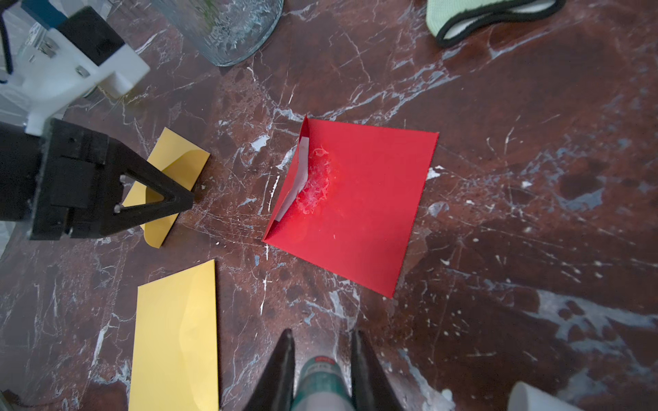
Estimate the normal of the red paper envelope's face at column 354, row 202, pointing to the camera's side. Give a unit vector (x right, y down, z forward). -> x=-0.34, y=-0.27, z=-0.90
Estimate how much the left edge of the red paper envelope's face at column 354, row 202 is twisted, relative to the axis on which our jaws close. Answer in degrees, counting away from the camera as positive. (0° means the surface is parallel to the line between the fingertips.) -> 22
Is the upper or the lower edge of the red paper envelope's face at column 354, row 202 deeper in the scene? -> upper
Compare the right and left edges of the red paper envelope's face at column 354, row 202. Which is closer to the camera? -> right
